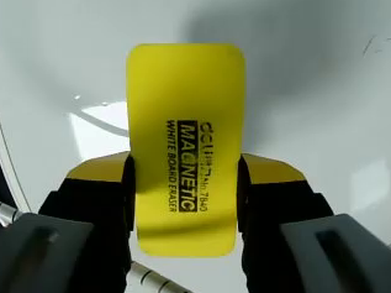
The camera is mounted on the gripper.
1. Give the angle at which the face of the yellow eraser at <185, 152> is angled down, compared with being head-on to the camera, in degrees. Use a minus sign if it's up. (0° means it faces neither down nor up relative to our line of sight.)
20
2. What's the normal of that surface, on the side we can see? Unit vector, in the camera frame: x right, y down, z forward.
x=0.01, y=0.32, z=-0.95
